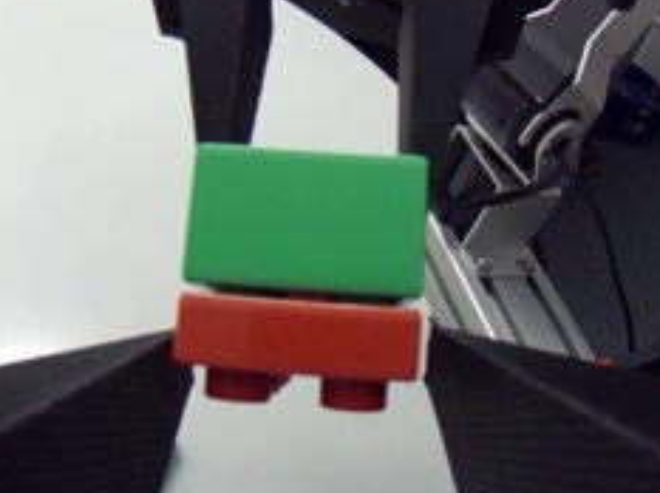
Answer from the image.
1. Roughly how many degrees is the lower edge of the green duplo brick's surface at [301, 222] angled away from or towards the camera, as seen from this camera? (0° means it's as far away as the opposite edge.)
9° towards the camera
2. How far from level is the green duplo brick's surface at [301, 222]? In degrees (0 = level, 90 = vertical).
44°
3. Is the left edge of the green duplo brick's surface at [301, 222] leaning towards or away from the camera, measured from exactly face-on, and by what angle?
3° away from the camera
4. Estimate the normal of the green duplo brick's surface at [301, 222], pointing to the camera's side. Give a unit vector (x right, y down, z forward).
(0.00, -0.11, -0.99)
